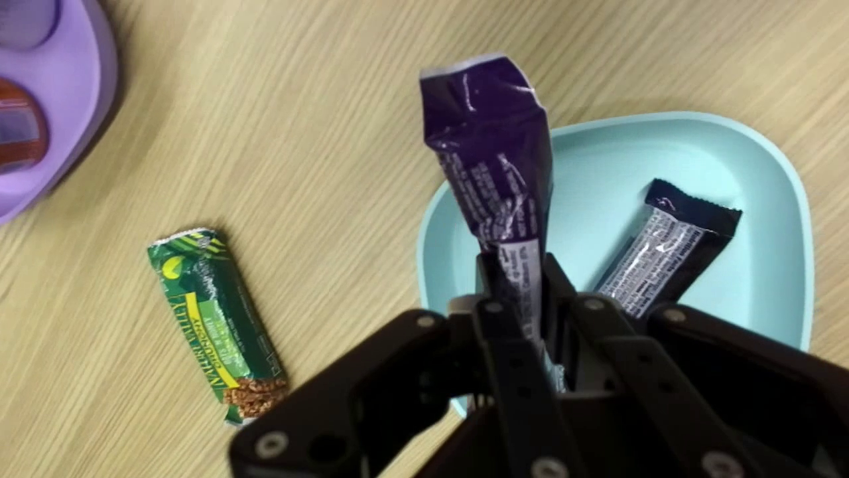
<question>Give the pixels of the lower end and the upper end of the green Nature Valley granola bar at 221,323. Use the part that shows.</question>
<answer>261,414 and 181,232</answer>
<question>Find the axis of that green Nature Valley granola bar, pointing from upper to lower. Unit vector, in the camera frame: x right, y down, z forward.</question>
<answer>[0.29, 0.92, 0.26]</answer>
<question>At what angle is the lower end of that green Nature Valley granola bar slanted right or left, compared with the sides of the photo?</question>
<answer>right by 24 degrees</answer>
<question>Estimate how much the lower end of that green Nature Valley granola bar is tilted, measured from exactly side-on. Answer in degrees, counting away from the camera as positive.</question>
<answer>16</answer>
